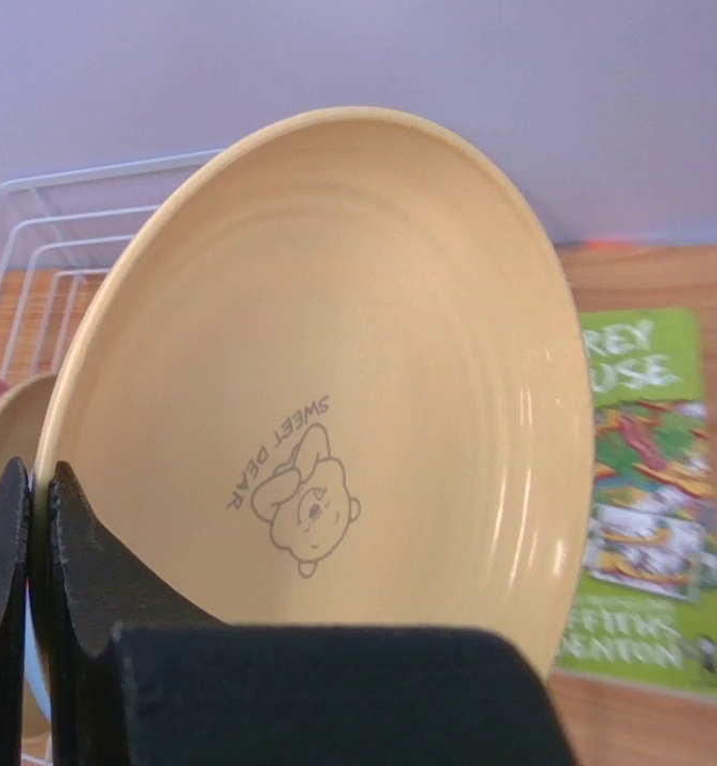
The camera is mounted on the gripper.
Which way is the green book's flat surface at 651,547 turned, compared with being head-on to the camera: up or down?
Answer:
Up.
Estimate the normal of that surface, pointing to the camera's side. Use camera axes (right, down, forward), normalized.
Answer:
x=-0.09, y=-0.42, z=-0.90
